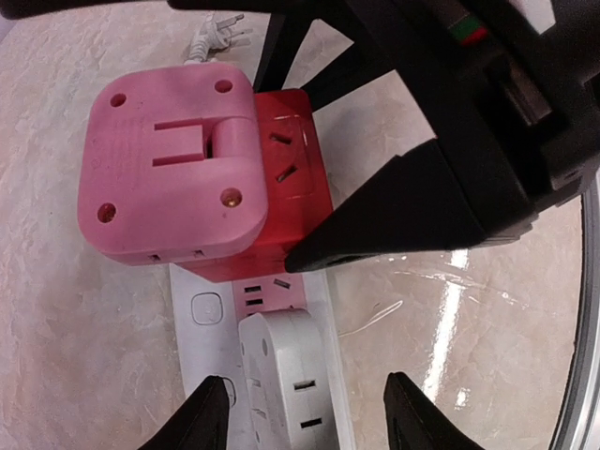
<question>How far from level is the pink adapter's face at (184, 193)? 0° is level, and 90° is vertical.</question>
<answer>9°</answer>
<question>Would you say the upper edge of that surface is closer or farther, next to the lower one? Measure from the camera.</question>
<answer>Farther</answer>
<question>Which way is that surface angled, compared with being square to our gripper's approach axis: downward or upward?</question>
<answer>Upward</answer>
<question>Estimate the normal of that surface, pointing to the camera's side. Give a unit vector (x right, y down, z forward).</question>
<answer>x=0.15, y=-0.31, z=-0.94</answer>
